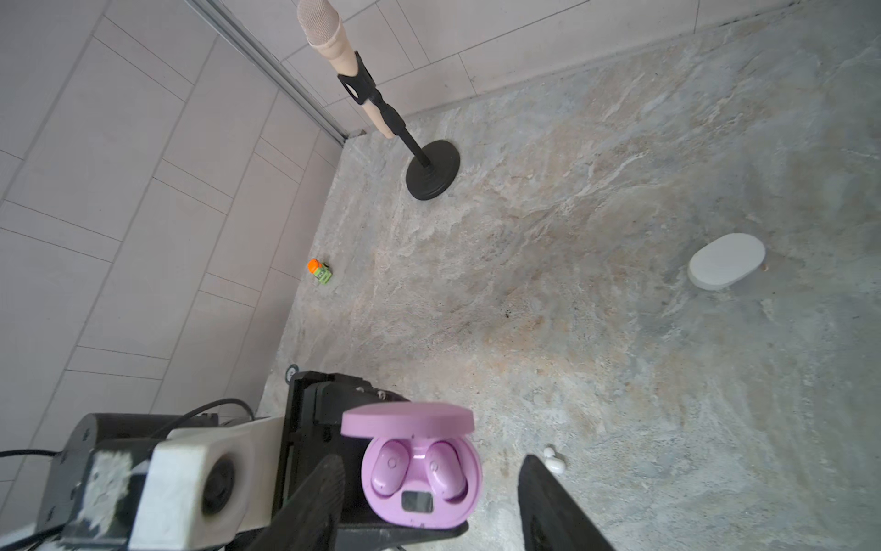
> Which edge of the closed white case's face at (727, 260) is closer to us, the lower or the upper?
lower
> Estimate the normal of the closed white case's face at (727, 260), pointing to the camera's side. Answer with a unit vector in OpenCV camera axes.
x=-0.51, y=-0.31, z=-0.80
